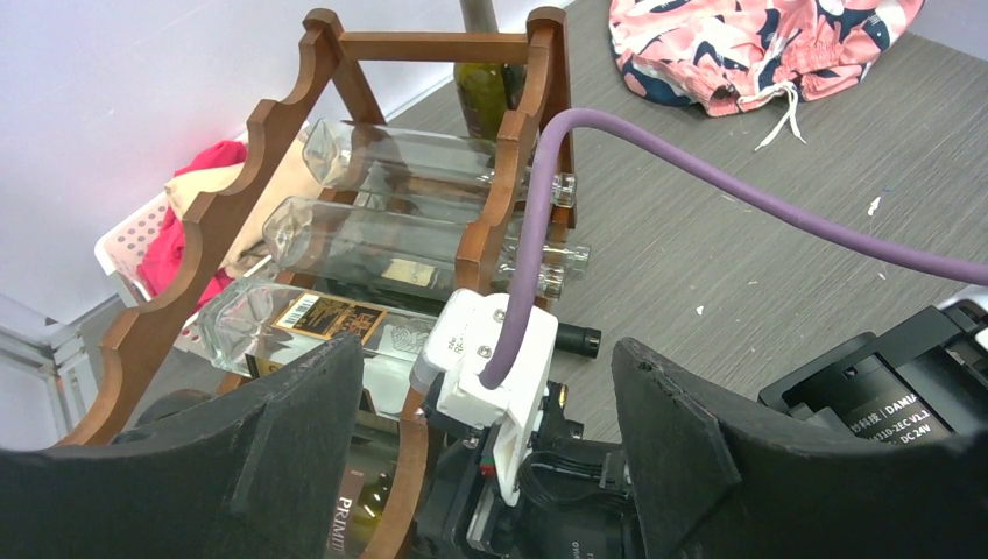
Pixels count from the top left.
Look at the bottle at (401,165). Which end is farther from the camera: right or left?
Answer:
Left
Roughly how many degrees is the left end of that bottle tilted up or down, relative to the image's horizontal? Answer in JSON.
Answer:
{"direction": "up", "degrees": 12}
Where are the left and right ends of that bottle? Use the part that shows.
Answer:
(303,145) and (492,185)
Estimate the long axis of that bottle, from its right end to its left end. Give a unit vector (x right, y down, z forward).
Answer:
x=-0.91, y=-0.26, z=0.33
